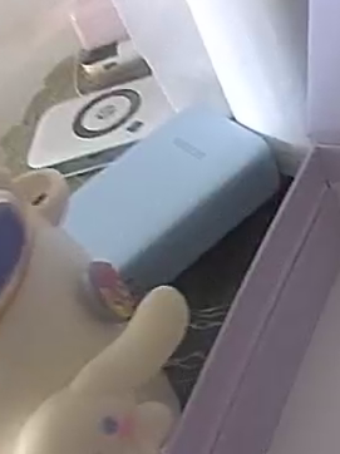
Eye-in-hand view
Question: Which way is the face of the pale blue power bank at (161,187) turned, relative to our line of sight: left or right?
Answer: Left

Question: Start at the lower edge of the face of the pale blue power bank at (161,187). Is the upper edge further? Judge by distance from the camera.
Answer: Yes

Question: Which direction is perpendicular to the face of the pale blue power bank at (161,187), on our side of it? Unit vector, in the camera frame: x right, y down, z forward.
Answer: x=-0.35, y=-0.67, z=-0.65

